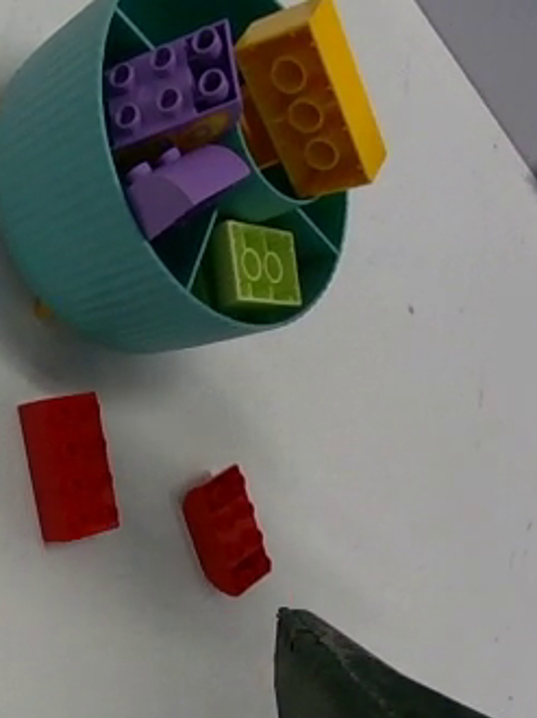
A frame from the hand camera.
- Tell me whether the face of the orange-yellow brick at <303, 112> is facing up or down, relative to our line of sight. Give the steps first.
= Normal (right, down, forward): (-0.30, 0.66, -0.68)
Result: Down.
